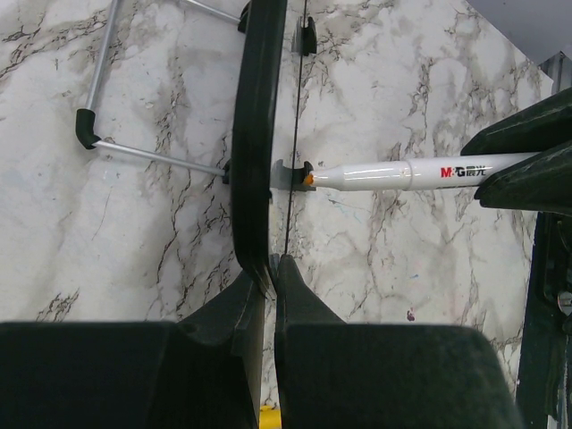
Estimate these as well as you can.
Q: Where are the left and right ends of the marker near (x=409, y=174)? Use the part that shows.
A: (x=304, y=182) and (x=536, y=165)
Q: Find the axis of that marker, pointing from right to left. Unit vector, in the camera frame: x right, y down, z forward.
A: x=-0.99, y=0.09, z=-0.12
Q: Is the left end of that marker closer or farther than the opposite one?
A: Closer.
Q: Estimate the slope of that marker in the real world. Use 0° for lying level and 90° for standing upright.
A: 18°.
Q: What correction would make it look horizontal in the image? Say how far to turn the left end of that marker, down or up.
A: Turn it up by 4°.
